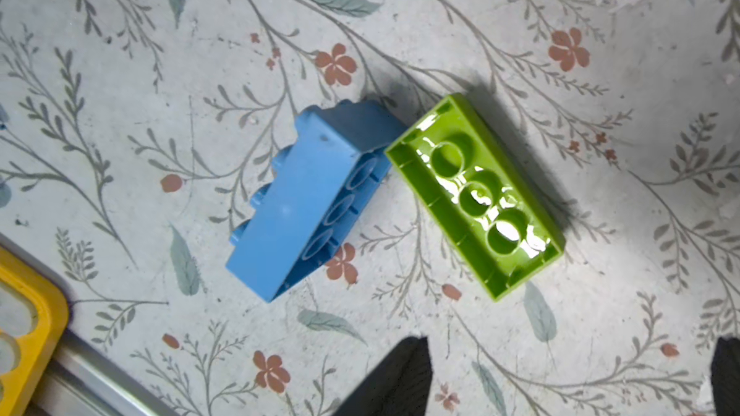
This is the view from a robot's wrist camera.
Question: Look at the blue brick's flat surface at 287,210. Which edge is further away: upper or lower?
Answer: the lower edge

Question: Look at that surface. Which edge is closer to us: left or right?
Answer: the right edge

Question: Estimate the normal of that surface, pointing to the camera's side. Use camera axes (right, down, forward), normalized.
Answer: (-0.52, 0.32, -0.79)

